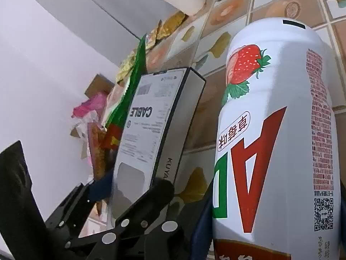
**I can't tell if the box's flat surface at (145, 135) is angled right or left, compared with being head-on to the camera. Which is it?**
Left.

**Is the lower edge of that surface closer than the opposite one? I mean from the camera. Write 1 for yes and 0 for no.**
1

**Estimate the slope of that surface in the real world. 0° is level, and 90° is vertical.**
9°.

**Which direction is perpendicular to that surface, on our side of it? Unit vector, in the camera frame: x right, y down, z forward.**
(-0.74, -0.31, -0.60)

